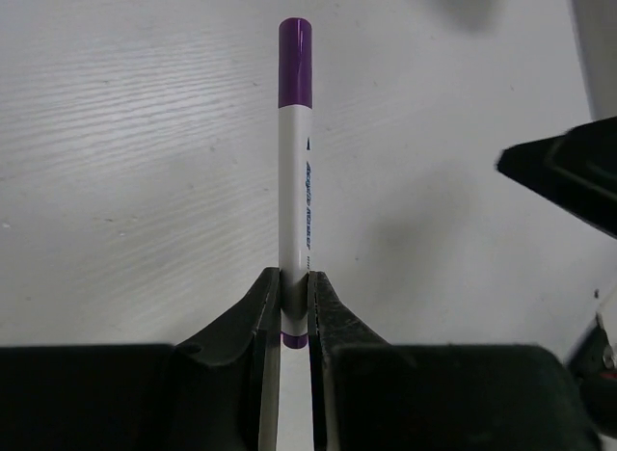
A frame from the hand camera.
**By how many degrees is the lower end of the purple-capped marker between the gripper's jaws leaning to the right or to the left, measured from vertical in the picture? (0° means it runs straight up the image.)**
0°

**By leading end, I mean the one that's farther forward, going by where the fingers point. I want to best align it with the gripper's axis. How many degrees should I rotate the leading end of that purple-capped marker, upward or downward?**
Turn it down by 45°

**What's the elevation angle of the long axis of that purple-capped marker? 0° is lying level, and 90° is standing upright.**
7°

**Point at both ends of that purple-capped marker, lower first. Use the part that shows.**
294,348 and 295,18

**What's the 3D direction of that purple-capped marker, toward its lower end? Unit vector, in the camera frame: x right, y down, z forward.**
(0.00, 1.00, 0.07)

